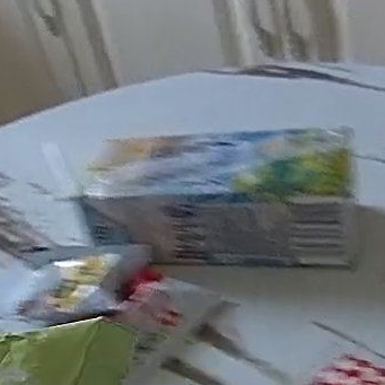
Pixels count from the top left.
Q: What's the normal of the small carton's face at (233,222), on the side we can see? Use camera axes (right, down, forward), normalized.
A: [-0.19, 0.56, -0.81]
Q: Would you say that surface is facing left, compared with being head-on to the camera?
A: Yes.
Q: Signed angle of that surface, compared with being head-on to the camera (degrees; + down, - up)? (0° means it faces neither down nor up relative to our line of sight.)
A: 36
